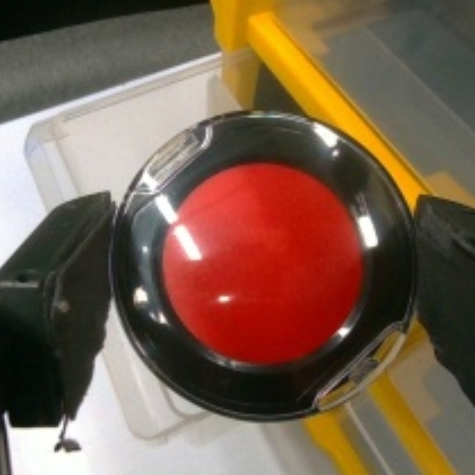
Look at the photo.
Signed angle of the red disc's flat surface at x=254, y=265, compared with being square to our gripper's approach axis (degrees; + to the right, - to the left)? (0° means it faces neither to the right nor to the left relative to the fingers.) -2
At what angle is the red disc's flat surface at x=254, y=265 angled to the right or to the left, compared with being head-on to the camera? right by 3°
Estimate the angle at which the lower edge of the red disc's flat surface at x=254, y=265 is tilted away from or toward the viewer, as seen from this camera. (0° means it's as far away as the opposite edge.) toward by 1°
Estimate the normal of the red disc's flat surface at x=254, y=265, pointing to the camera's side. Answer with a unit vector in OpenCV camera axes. (0.02, -0.07, -1.00)
